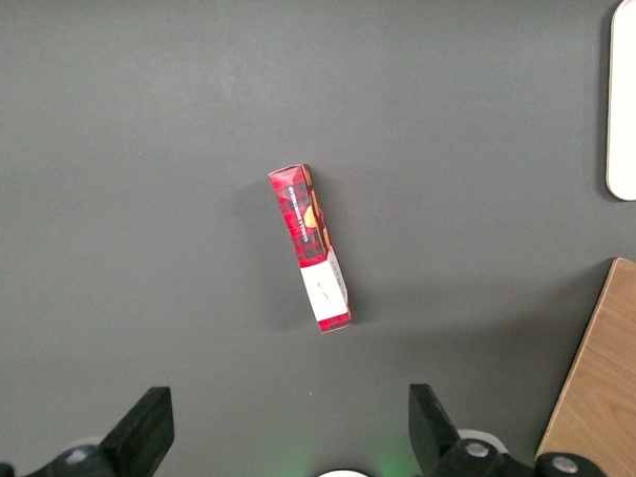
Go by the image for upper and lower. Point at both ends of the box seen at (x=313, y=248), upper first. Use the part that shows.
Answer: (x=286, y=167) and (x=339, y=328)
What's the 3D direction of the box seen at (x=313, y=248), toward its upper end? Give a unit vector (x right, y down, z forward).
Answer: (-0.30, -0.94, -0.15)
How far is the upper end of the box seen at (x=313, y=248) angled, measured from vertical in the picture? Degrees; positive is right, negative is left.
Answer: -18
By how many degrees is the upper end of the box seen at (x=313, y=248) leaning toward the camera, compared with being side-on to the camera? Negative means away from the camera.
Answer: 10
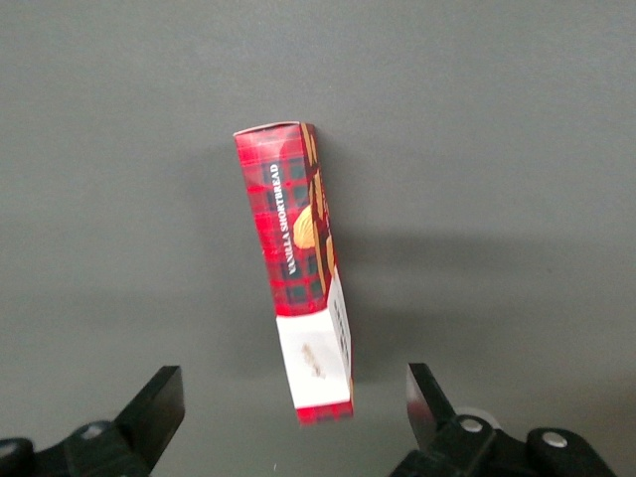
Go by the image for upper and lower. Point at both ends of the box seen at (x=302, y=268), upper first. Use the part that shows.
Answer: (x=274, y=123) and (x=331, y=420)
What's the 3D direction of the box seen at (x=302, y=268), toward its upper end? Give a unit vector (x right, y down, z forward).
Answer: (-0.17, -0.96, -0.23)
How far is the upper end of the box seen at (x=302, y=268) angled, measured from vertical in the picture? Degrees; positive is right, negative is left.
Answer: -11
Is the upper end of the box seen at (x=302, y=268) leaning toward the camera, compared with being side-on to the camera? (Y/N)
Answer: Y
